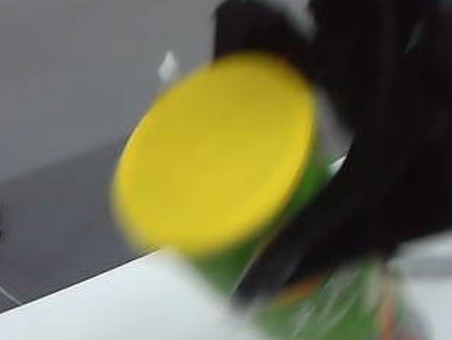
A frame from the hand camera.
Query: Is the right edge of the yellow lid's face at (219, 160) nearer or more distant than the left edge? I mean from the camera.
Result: nearer
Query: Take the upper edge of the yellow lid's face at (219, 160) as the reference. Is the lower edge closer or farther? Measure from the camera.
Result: closer
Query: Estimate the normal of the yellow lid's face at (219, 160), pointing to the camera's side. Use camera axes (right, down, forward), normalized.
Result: (-0.39, -0.49, -0.78)
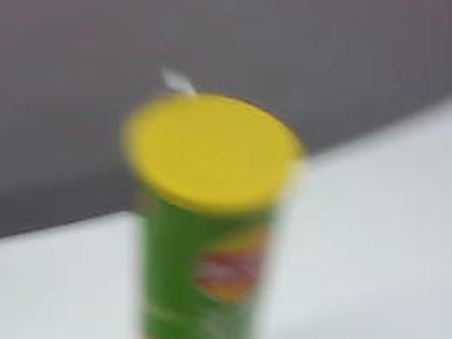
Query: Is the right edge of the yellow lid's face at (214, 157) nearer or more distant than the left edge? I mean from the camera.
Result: more distant
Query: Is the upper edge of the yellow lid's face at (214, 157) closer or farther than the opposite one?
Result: farther
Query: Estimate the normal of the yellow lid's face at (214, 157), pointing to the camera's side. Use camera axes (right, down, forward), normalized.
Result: (0.11, -0.72, -0.69)
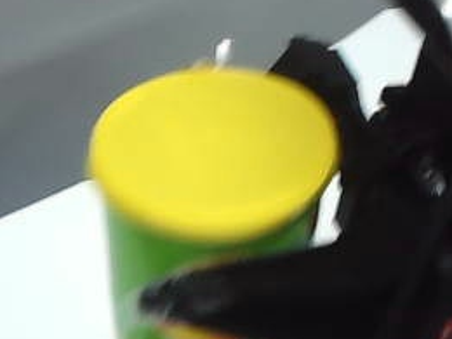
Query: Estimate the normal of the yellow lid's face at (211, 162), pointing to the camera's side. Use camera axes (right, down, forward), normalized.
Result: (-0.06, -0.68, -0.73)
